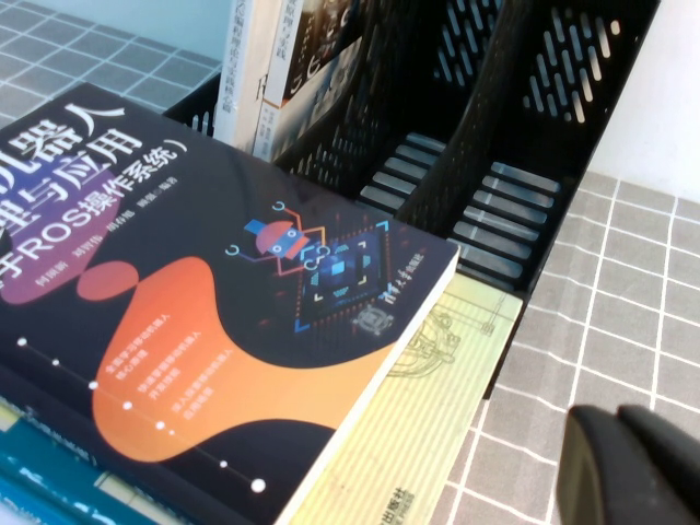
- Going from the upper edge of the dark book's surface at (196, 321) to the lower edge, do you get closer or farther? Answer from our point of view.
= closer
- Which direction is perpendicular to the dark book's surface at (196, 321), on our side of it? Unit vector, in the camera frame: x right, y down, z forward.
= (0.09, -0.69, -0.72)
